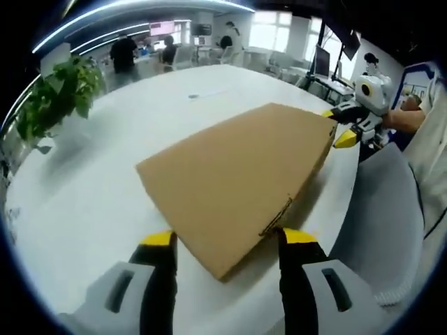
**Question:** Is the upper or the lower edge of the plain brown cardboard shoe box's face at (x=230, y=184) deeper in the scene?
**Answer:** Upper.

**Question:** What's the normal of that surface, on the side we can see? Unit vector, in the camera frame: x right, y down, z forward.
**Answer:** (-0.02, -0.72, -0.69)

